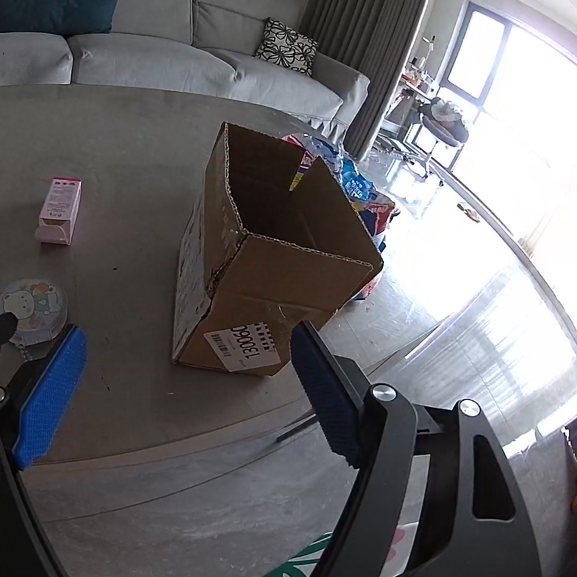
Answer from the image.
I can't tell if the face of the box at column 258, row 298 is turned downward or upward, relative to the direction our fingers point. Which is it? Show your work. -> Normal (right, down, forward): (0.16, 0.75, -0.64)
Fingers: (-0.29, -0.38, 0.88)
Result: Downward
